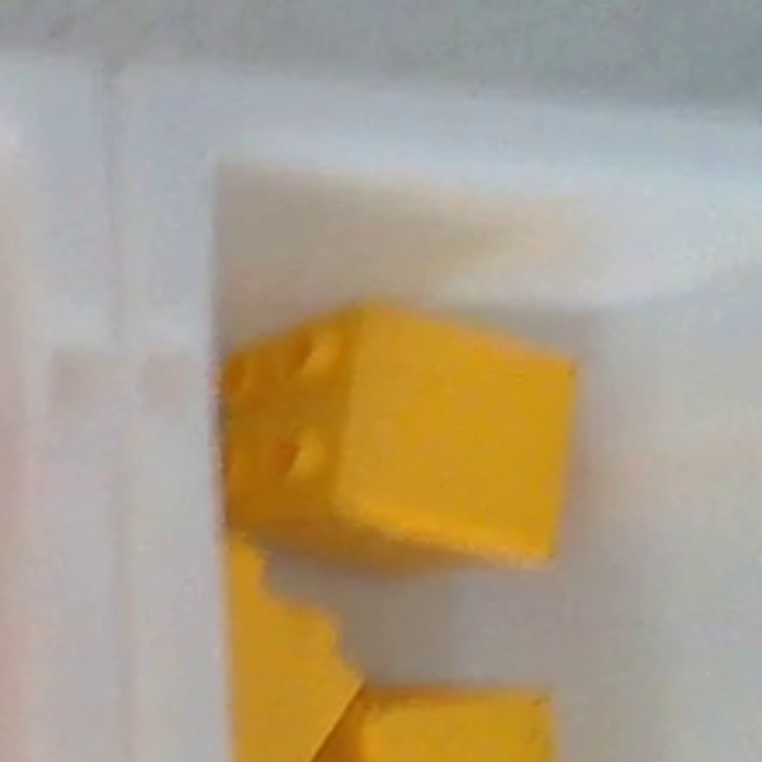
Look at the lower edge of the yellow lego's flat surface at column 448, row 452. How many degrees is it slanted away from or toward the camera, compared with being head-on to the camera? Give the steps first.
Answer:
Normal (right, down, forward): (0.62, -0.16, -0.77)
Result: 9° toward.
